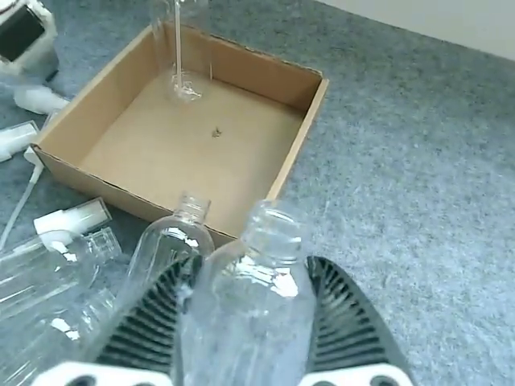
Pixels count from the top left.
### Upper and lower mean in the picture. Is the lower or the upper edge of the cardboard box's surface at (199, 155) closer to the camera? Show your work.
Normal (right, down, forward): [0.09, -0.51, -0.85]
Result: Lower

